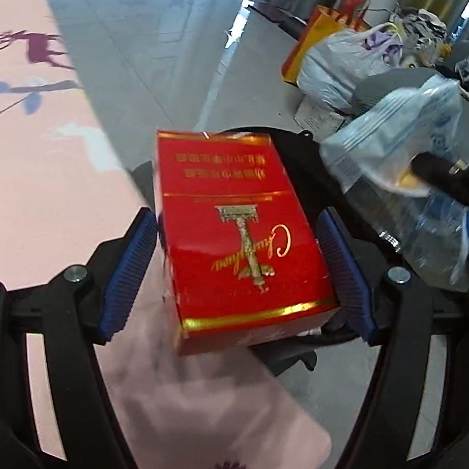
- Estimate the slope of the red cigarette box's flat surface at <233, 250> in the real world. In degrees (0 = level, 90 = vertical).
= 11°
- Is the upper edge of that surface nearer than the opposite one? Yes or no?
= no
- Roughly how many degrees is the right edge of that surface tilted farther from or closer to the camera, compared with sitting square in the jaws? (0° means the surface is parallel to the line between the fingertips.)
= 10° farther
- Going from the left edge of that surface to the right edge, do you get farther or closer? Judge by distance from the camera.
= farther
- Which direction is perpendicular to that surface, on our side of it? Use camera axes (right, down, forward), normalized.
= [0.19, -0.38, -0.90]
